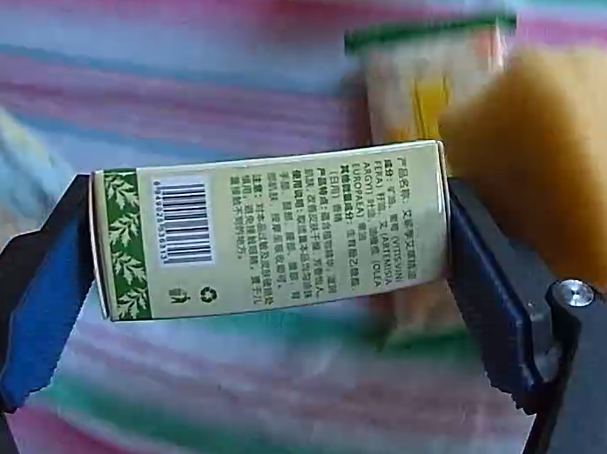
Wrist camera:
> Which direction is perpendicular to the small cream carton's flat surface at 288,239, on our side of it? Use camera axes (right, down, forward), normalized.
[0.14, -0.07, -0.99]
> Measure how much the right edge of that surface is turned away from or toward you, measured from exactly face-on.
away from me by 6°
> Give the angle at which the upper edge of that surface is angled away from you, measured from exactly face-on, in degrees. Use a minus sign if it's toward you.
3
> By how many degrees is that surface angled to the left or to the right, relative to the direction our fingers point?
to the right by 5°
